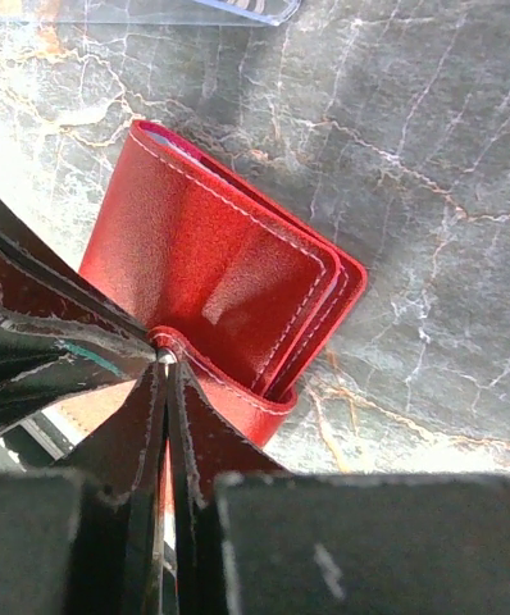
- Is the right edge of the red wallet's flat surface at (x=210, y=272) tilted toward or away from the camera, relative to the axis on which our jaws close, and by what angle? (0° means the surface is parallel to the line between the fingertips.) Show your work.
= Normal (right, down, forward): (-0.44, 0.16, -0.88)
Line between the fingertips: (0.99, 0.00, 0.14)
Result: 34 deg toward
